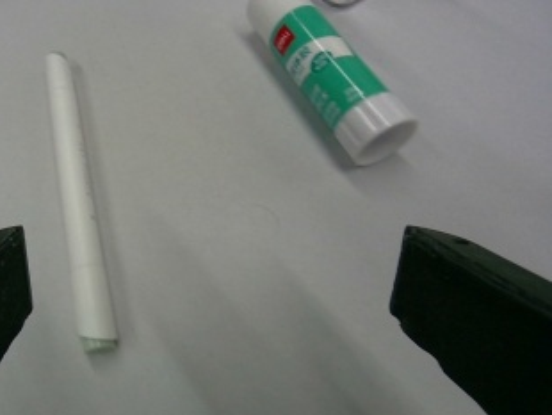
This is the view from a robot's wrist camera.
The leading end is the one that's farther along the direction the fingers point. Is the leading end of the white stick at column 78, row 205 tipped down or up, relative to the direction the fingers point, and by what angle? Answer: 42° up
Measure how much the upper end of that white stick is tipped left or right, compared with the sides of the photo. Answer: 9° left
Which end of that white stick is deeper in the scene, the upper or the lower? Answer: Upper
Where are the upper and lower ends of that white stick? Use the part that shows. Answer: column 56, row 53 and column 100, row 351
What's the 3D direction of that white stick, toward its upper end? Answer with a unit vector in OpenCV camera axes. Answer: (-0.36, -0.83, 0.42)
